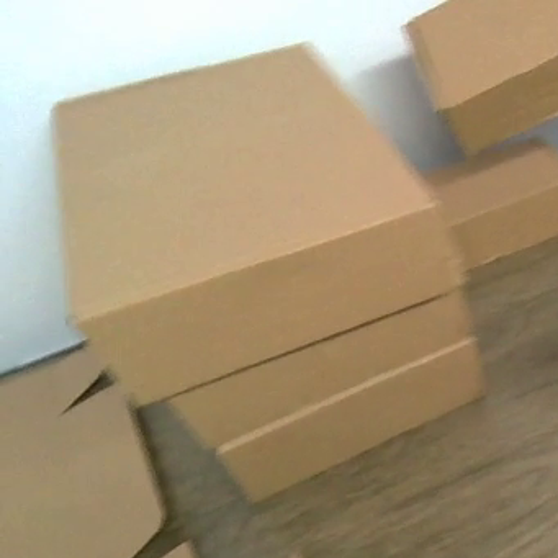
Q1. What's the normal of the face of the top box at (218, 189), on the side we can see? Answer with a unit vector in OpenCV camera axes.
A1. (-0.29, -0.77, -0.56)

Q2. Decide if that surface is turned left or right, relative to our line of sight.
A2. left

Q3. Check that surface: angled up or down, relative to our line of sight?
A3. up

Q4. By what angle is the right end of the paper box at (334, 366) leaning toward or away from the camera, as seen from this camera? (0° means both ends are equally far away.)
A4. away from the camera by 6 degrees

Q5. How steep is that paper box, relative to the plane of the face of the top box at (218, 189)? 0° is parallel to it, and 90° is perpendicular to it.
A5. 2 degrees

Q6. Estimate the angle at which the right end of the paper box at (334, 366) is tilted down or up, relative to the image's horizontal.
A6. up by 22 degrees

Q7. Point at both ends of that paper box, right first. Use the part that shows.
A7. (469, 311) and (183, 427)

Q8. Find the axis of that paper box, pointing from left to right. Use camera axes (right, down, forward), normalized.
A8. (0.93, -0.36, 0.08)

